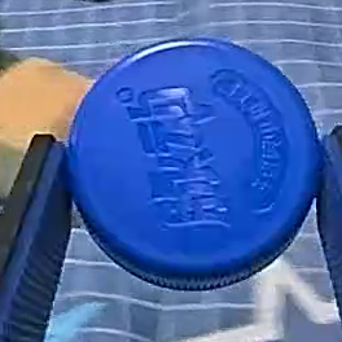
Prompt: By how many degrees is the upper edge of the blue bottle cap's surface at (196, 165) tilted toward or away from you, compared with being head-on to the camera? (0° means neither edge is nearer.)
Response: away by 15°

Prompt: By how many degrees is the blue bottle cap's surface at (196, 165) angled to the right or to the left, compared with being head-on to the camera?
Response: left by 3°

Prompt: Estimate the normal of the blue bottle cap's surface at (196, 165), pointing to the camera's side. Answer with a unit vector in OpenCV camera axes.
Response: x=-0.07, y=-0.26, z=-0.96

